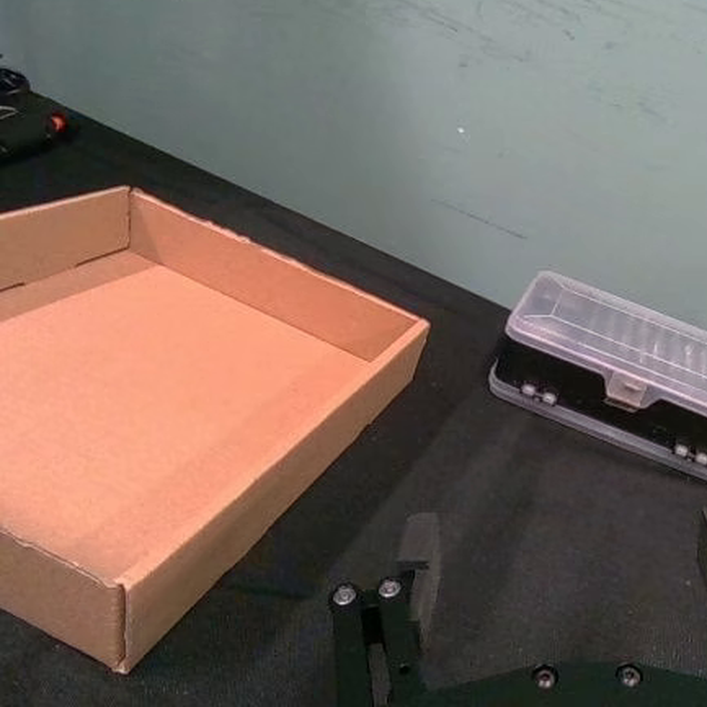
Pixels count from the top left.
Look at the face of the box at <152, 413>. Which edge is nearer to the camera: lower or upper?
Lower
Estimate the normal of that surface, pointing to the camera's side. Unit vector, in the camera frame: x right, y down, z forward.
x=0.18, y=-0.81, z=-0.56
